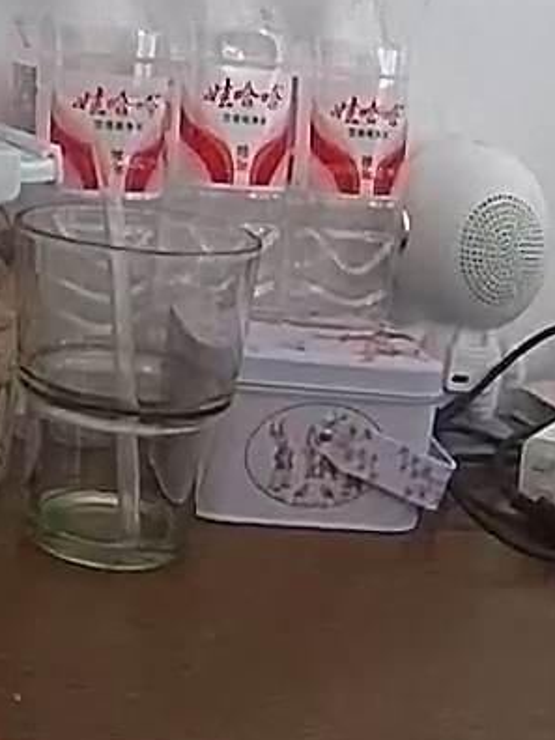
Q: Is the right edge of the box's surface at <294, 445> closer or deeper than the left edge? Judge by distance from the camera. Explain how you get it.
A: Normal (right, down, forward): x=0.30, y=0.22, z=-0.93
Result: deeper
